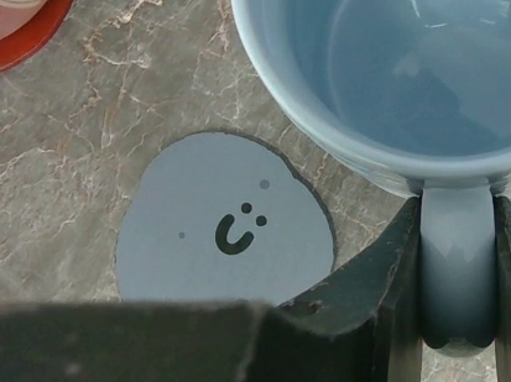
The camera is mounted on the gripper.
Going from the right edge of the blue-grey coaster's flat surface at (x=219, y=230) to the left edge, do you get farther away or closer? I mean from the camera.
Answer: farther away
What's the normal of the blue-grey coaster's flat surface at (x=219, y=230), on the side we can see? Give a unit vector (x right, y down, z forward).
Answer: [-0.38, 0.04, -0.92]
